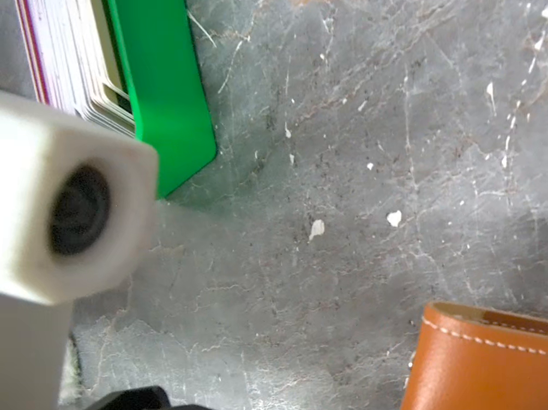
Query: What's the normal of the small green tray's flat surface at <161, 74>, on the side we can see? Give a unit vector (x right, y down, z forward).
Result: x=0.71, y=-0.36, z=-0.60
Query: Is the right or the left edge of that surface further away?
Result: right
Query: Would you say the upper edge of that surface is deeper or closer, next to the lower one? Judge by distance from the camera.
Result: deeper
